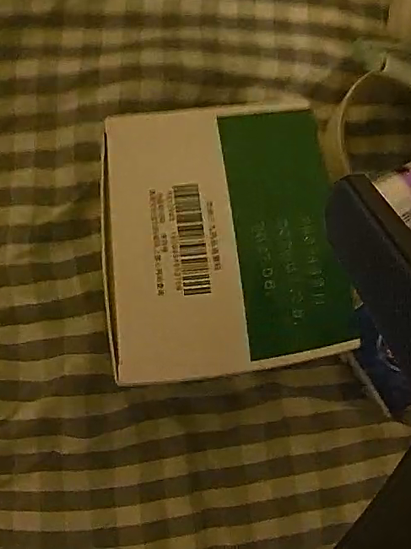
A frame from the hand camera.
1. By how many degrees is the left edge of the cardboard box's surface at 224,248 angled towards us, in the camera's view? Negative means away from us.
8
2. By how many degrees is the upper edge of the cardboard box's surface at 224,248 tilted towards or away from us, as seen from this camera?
8° away
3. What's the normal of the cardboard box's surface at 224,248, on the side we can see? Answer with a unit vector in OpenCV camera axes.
[0.10, -0.09, -0.99]
